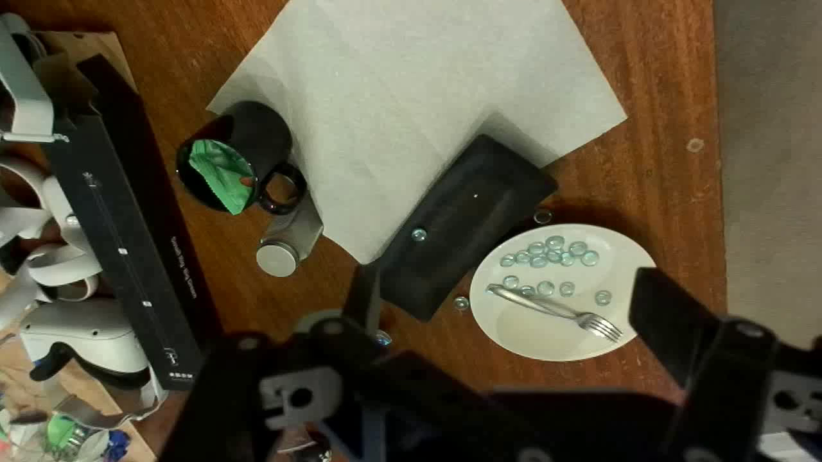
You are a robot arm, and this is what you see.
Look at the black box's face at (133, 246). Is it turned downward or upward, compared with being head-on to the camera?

Downward

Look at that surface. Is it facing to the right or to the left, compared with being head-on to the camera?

To the left

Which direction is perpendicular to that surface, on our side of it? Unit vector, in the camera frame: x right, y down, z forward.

[-0.10, 0.56, -0.82]

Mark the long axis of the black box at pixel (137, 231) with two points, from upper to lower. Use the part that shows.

(72, 57) and (195, 386)

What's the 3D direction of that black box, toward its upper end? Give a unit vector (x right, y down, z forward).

[0.01, -0.84, -0.55]

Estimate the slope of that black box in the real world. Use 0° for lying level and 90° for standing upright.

2°

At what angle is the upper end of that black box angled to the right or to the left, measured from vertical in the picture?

20° to the left

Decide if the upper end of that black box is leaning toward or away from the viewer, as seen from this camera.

Toward the viewer

